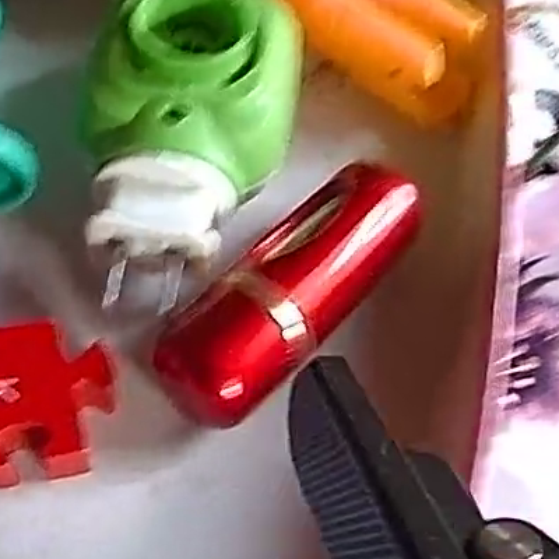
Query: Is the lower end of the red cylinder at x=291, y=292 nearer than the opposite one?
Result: Yep
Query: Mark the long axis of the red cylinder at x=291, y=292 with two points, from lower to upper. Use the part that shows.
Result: x=175, y=407 and x=401, y=172
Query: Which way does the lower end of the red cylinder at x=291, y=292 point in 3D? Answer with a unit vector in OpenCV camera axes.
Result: x=-0.62, y=0.63, z=-0.47
